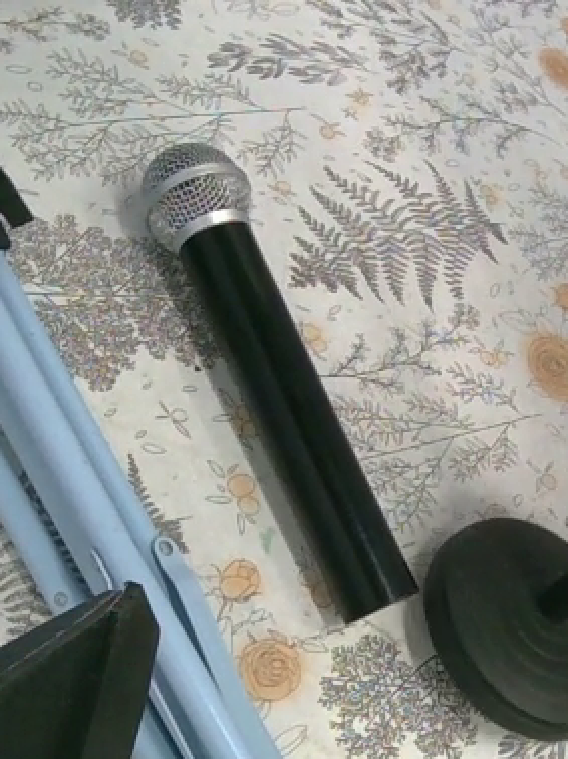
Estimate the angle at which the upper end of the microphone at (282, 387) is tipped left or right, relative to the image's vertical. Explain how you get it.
Ends: upper (169, 147); lower (385, 608)
Result: 25 degrees left.
